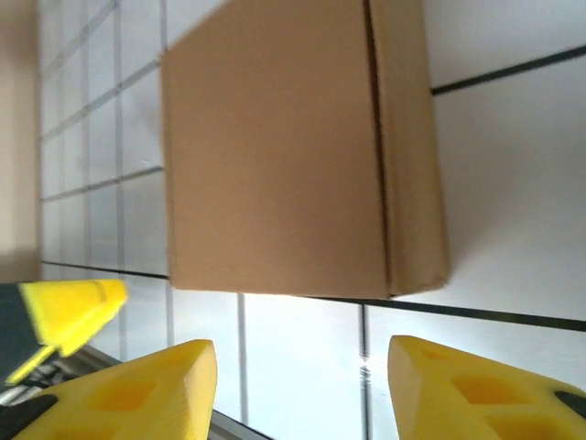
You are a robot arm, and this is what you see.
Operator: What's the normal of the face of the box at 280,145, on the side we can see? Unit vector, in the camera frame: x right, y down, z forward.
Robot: x=-0.67, y=-0.01, z=-0.75
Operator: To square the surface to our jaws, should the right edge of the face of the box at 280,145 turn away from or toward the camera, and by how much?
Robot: Turn it 41° away from the camera
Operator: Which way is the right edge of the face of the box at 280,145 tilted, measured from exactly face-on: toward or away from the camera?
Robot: Toward the camera
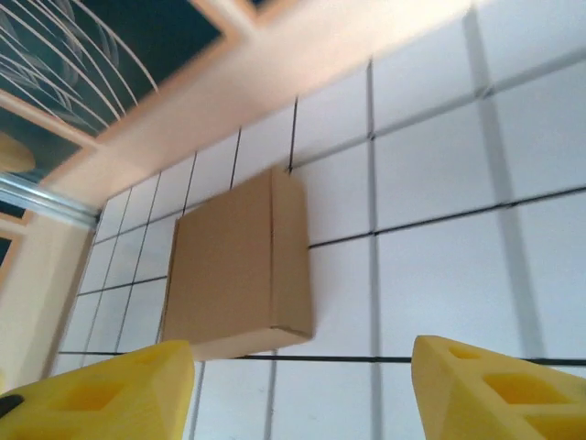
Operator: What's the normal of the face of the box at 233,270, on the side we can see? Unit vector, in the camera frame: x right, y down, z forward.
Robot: x=-0.62, y=-0.37, z=-0.69
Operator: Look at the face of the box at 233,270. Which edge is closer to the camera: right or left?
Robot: The right edge
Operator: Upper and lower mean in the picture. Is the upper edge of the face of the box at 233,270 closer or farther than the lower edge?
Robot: Farther
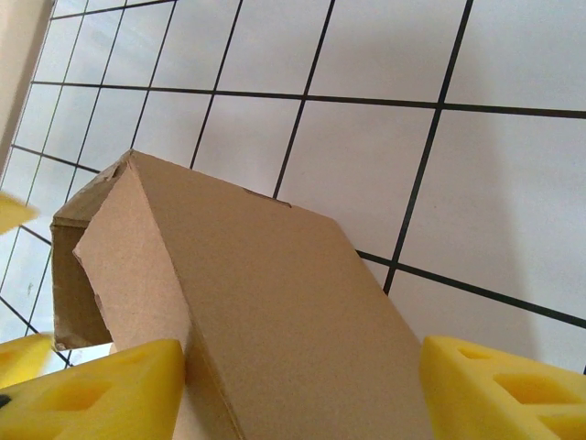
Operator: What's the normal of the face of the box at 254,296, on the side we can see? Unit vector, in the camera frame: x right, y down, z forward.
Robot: x=0.67, y=-0.66, z=-0.34
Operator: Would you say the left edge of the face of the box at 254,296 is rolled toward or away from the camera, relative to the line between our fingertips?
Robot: Toward the camera
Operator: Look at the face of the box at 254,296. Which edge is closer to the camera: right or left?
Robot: The left edge
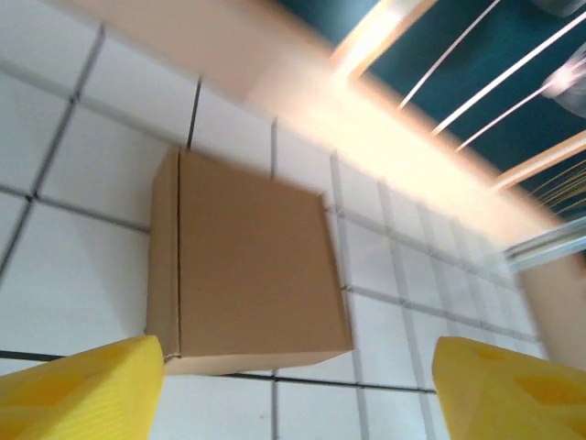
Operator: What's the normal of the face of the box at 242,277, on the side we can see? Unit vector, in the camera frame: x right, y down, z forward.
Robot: x=0.61, y=-0.44, z=-0.66
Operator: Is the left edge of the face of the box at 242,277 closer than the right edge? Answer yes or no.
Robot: Yes
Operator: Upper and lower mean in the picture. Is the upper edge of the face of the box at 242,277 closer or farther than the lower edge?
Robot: Farther
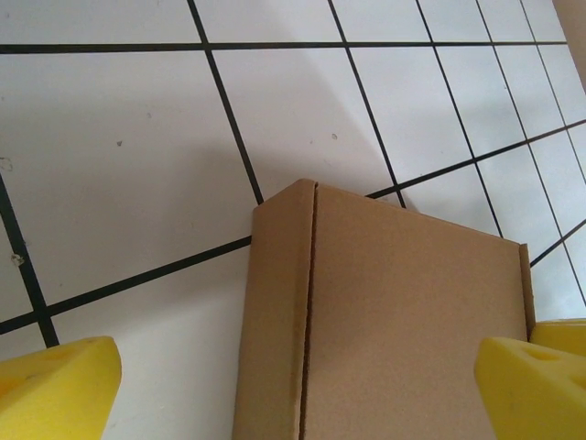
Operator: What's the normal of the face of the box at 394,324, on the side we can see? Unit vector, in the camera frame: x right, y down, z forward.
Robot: x=0.53, y=-0.18, z=-0.83
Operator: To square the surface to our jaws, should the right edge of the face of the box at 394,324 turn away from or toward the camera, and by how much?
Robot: Turn it 32° toward the camera
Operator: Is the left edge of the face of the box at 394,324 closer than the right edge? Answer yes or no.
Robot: Yes
